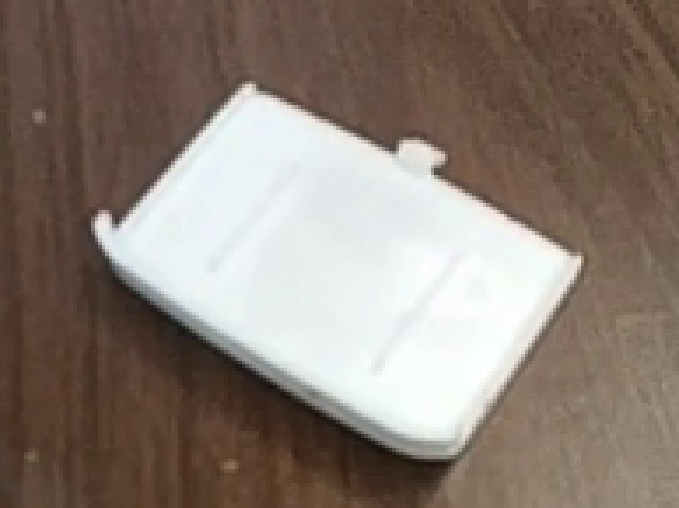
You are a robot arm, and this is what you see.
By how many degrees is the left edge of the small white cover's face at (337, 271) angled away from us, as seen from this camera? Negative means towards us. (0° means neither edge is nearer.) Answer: -3
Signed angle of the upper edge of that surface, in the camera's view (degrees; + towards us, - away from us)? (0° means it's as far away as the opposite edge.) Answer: -37
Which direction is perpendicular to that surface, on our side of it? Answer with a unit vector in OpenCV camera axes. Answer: [0.04, -0.61, -0.79]
